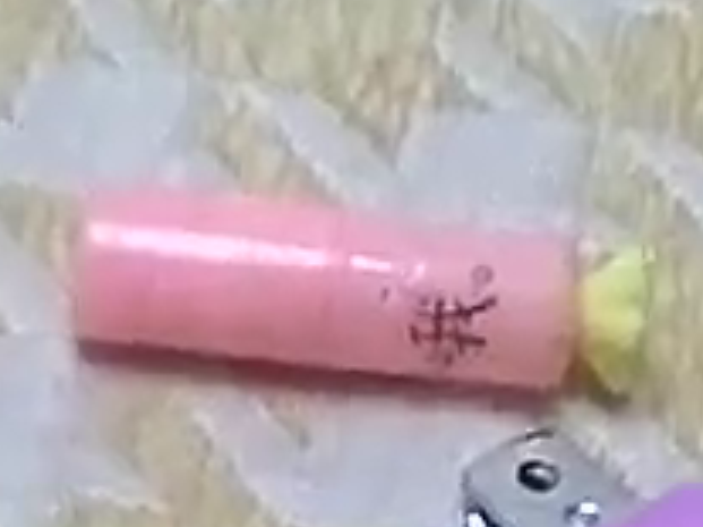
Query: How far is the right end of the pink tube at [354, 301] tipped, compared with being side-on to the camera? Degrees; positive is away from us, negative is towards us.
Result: 0
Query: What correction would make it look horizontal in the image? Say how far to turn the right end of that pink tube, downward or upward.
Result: turn it 7 degrees up
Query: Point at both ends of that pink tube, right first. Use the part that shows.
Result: [643, 336] and [65, 266]
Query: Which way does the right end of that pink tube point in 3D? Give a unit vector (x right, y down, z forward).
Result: [0.99, 0.12, -0.01]
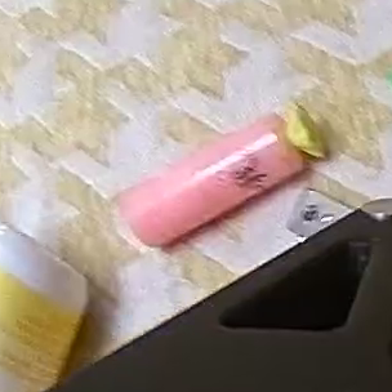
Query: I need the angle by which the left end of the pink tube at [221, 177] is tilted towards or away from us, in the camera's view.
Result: 21 degrees away
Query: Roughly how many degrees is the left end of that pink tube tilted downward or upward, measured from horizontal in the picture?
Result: 28 degrees down
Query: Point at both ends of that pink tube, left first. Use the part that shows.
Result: [127, 228] and [316, 126]
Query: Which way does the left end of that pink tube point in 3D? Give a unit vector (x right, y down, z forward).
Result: [-0.82, 0.43, 0.39]
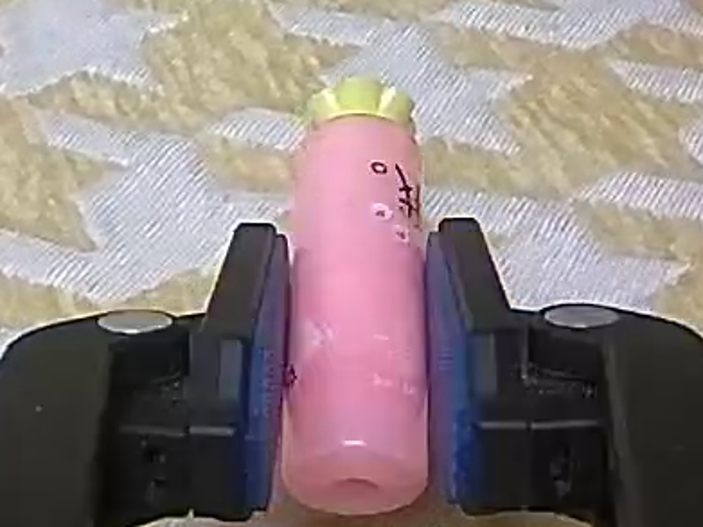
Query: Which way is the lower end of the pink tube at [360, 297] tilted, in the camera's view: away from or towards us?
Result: towards
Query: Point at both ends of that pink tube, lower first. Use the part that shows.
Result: [360, 513] and [360, 79]
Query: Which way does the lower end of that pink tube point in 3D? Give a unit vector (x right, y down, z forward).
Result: [-0.01, 0.68, -0.73]
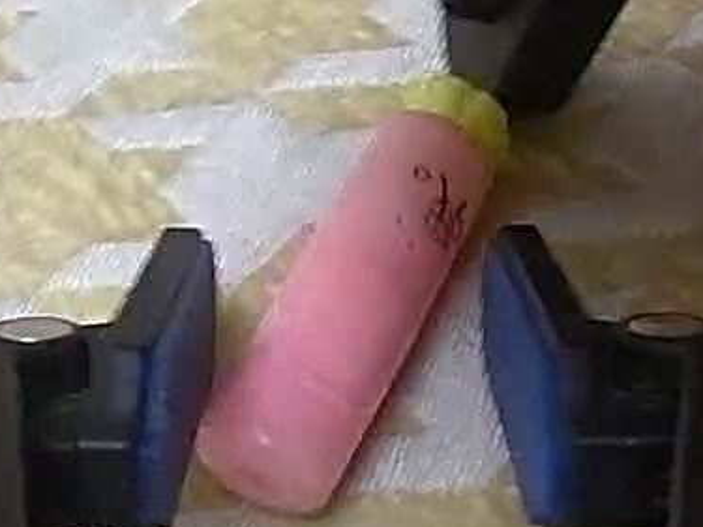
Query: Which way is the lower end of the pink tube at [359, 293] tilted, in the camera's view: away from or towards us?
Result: towards
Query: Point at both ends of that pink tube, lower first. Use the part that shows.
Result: [247, 500] and [468, 84]
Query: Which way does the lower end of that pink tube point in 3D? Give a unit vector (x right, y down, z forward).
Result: [-0.42, 0.79, -0.45]
